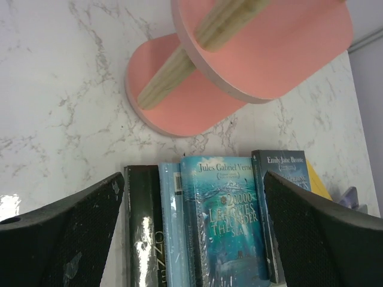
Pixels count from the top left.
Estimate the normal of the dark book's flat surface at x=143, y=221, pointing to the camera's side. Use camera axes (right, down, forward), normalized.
[0.45, -0.23, -0.86]
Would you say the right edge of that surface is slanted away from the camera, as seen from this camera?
yes
